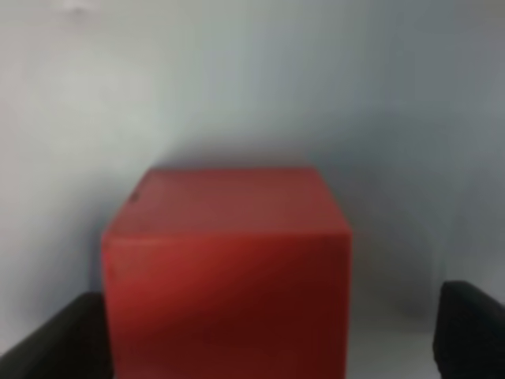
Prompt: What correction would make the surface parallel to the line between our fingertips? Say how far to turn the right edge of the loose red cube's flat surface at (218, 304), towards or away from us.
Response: 0°

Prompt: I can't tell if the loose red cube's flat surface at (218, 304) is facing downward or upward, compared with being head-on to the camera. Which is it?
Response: Down

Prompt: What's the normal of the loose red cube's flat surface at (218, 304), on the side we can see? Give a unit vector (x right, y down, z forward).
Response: x=0.01, y=0.27, z=-0.96

